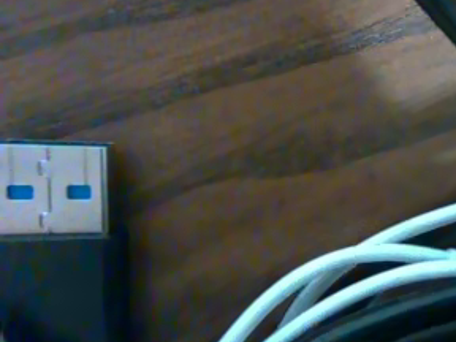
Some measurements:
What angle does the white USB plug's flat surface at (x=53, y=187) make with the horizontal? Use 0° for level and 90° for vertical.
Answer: 2°
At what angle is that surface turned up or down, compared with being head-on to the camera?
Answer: 16° down
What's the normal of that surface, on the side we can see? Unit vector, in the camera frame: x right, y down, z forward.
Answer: (-0.05, 0.24, -0.97)
